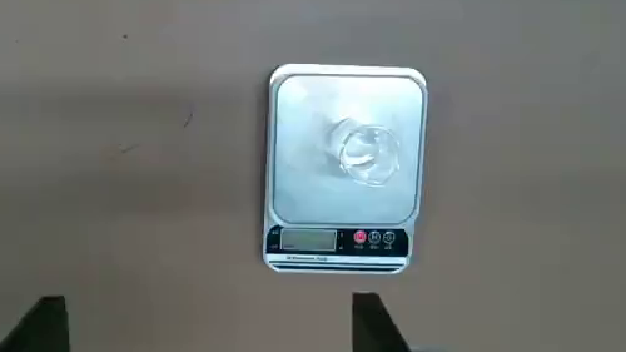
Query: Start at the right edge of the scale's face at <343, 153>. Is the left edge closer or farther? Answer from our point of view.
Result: closer
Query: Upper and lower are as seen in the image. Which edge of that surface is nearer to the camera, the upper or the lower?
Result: the upper edge
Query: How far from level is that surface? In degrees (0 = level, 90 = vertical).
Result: 1°
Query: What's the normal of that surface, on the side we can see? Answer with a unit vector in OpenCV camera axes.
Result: x=0.15, y=0.26, z=-0.95
